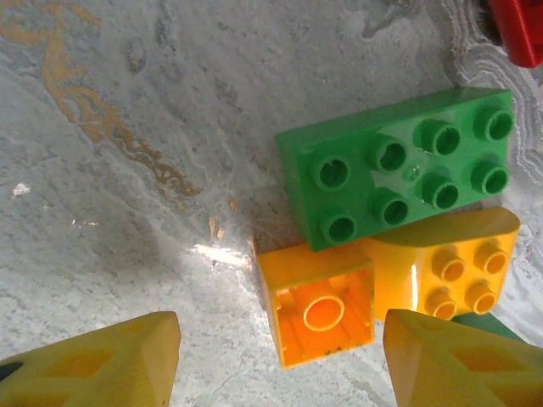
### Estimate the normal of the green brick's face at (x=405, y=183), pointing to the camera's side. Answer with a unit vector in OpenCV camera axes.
(0.21, 0.32, -0.92)

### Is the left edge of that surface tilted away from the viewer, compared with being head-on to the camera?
no

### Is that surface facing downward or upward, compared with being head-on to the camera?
down

